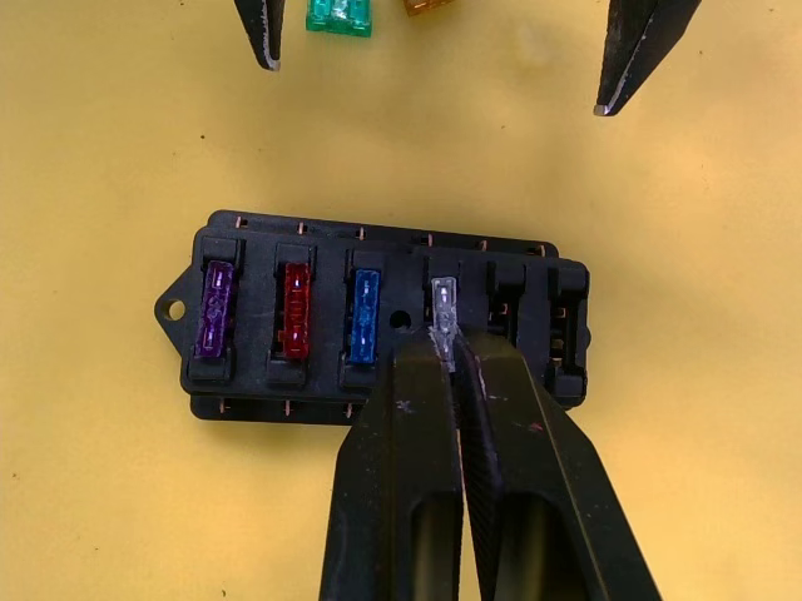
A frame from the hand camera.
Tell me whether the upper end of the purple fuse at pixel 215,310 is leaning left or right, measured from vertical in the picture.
right
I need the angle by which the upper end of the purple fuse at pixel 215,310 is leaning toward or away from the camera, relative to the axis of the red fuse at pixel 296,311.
4 degrees away
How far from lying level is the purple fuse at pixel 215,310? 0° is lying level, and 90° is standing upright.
3 degrees
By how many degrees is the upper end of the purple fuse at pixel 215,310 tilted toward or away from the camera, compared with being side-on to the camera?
6 degrees away
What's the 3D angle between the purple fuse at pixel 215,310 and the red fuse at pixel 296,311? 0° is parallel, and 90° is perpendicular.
6 degrees
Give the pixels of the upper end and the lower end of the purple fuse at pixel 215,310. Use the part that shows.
222,262 and 208,358
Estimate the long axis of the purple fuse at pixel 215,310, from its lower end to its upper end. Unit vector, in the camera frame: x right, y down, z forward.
x=0.08, y=-0.98, z=0.17
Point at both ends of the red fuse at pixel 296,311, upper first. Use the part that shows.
298,264 and 294,358
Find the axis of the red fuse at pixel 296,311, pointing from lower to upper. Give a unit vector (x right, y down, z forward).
x=0.03, y=-1.00, z=0.07
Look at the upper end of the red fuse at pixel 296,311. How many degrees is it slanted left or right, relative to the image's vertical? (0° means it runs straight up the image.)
3 degrees right
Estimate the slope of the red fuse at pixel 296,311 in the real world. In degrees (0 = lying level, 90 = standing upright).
2 degrees
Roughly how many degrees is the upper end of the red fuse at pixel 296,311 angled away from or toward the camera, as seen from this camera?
2 degrees away
